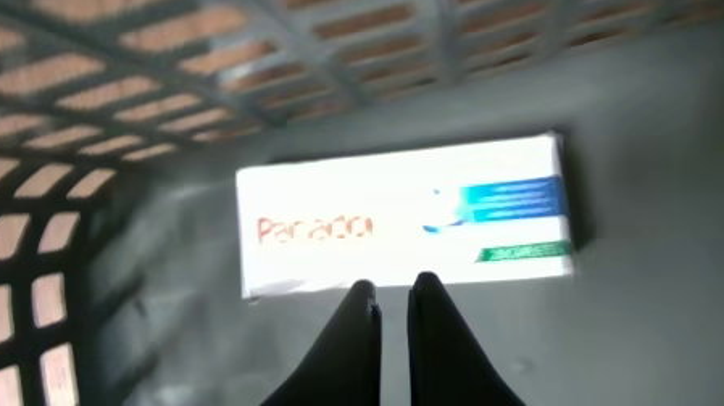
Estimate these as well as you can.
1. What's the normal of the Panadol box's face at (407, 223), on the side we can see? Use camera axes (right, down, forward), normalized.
(-0.22, 0.08, -0.97)
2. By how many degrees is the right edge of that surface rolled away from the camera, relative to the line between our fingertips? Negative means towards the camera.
-9
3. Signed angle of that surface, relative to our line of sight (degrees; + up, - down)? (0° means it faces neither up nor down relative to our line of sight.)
-7
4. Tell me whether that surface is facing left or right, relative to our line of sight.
Left.
